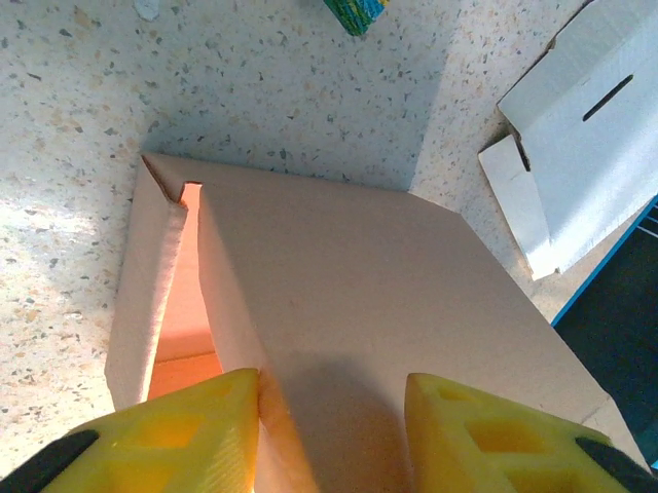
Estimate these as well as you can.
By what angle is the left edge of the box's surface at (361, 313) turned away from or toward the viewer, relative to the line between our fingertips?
toward by 27 degrees
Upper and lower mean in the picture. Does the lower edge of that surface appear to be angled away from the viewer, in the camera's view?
no
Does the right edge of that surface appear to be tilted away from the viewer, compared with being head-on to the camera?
yes
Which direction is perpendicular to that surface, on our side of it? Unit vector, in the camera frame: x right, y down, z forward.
x=0.44, y=-0.75, z=-0.50
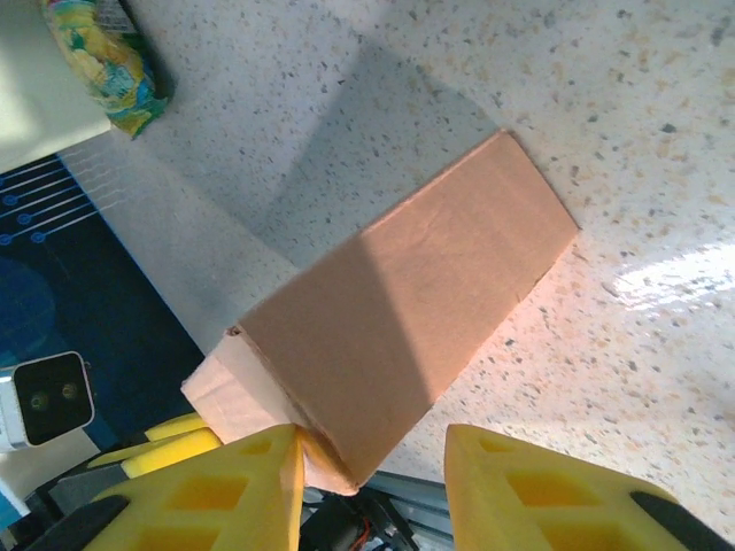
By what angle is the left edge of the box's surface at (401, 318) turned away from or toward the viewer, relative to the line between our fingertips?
toward by 28 degrees
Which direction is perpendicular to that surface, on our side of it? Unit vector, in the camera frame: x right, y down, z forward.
x=0.46, y=-0.22, z=-0.86
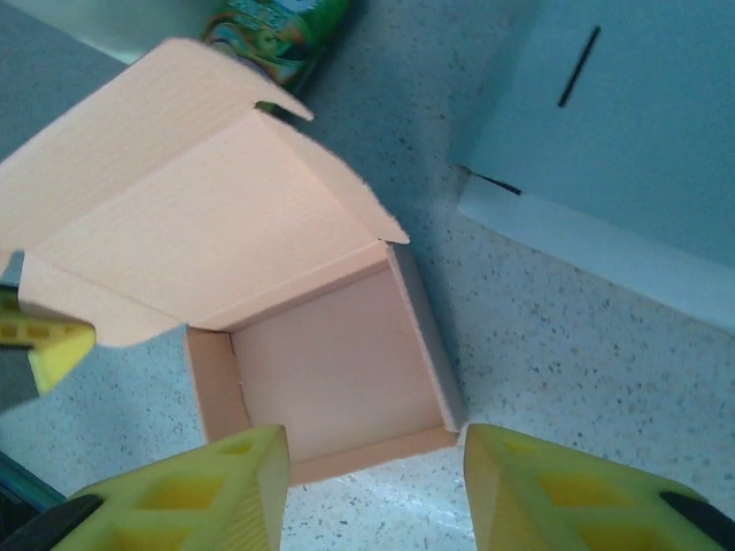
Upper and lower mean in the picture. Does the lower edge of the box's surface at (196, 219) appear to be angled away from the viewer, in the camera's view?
yes
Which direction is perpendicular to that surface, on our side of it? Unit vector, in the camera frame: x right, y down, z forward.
x=0.19, y=0.86, z=-0.48
